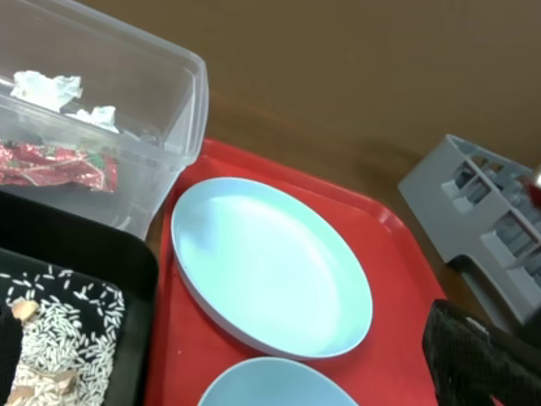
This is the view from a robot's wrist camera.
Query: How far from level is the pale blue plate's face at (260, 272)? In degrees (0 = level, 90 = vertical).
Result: 1 deg
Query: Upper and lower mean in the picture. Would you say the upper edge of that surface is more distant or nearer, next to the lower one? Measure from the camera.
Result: more distant
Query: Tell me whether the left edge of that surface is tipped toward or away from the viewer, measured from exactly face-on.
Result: toward
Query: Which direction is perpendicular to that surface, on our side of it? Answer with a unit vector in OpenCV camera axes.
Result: x=0.46, y=-0.71, z=-0.54
